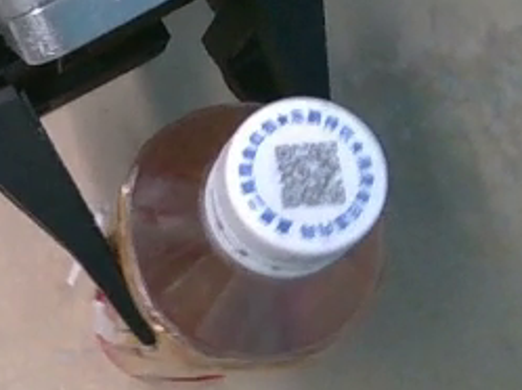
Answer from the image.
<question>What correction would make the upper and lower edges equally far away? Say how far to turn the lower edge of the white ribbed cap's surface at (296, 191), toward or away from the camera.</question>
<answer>Turn it away from the camera by 11°.</answer>
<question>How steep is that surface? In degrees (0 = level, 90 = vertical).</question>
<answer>7°.</answer>
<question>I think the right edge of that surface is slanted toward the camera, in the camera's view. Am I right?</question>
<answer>No.</answer>
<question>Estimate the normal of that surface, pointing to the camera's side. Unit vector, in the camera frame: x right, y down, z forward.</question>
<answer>x=0.23, y=-0.18, z=-0.96</answer>
